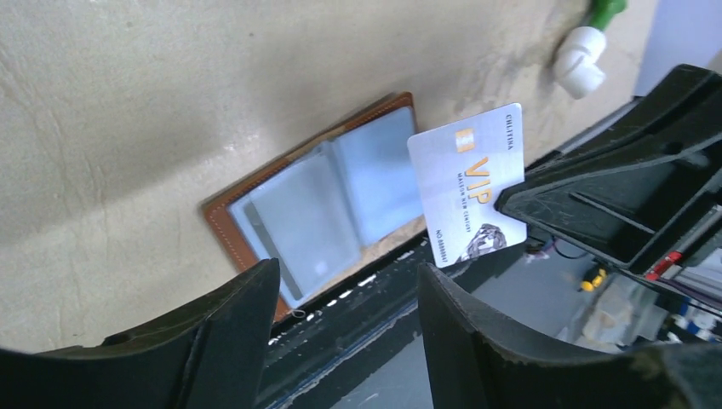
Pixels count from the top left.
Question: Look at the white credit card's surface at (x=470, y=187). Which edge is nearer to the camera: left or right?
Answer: the left edge

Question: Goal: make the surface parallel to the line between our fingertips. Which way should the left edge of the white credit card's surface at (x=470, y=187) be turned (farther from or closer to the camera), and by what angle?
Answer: turn it 10 degrees farther from the camera

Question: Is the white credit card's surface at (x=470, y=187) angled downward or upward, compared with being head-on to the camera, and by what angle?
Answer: 30 degrees downward

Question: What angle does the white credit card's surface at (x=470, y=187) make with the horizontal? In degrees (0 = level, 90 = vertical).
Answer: 29 degrees

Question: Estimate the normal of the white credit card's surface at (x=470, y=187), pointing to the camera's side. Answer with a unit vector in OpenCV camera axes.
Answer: (0.17, 0.49, -0.86)

